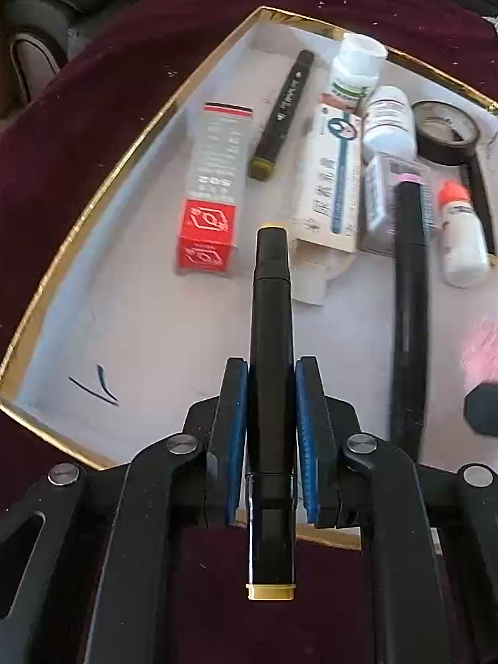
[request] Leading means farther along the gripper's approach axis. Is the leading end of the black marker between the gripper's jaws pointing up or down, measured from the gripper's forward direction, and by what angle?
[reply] Up by 33°
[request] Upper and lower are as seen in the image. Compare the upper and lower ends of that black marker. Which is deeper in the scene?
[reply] The upper end
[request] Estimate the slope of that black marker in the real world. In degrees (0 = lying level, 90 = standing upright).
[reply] 15°
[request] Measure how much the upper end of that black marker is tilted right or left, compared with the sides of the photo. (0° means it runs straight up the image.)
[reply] 0°
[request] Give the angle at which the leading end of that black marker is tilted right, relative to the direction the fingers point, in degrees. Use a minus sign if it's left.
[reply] 1
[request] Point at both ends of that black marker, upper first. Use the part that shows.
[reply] (271, 227) and (271, 600)
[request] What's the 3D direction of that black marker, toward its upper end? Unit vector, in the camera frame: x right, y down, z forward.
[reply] [0.03, -0.84, 0.54]
